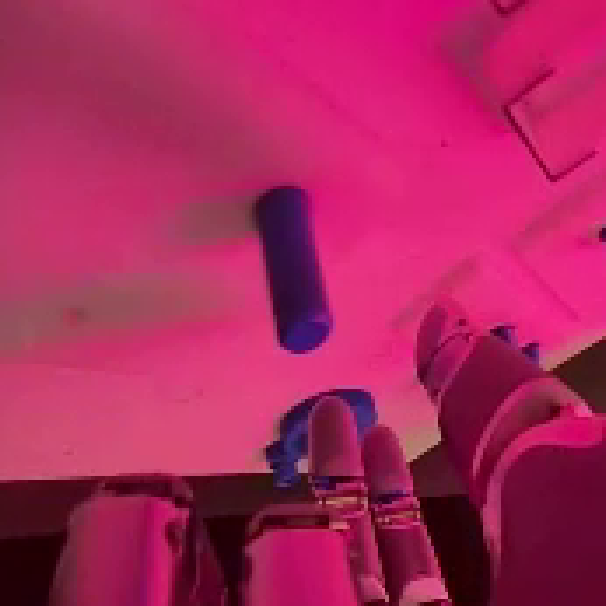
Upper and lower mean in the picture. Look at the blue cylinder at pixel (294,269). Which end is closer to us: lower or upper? The lower end
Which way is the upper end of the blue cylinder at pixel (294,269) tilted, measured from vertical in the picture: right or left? Left
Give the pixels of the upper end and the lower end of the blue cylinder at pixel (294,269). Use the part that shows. (278,187) and (312,349)
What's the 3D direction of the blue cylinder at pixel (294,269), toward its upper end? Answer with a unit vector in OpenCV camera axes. [-0.23, -0.77, 0.59]
